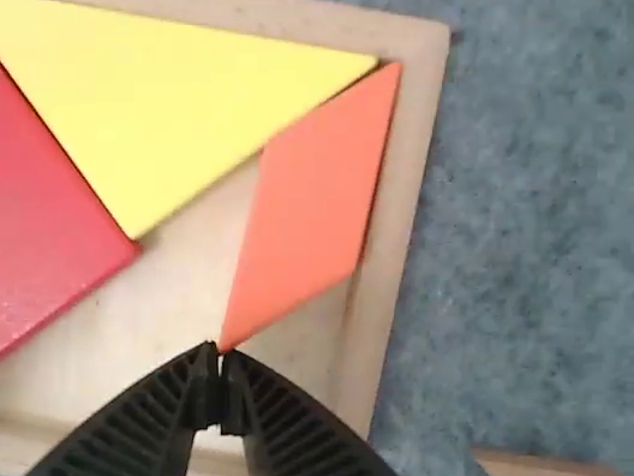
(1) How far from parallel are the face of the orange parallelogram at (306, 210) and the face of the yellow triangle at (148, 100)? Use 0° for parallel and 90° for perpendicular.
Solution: 2°.
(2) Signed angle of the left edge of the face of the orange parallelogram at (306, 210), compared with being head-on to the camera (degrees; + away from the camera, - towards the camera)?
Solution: -6
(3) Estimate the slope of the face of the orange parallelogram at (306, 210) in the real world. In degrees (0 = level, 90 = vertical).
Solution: 2°.
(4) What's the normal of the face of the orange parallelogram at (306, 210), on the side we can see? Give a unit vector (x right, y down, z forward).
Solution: x=0.12, y=0.01, z=-0.99
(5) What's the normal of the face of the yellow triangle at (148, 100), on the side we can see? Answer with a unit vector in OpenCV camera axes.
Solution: x=0.13, y=-0.02, z=-0.99
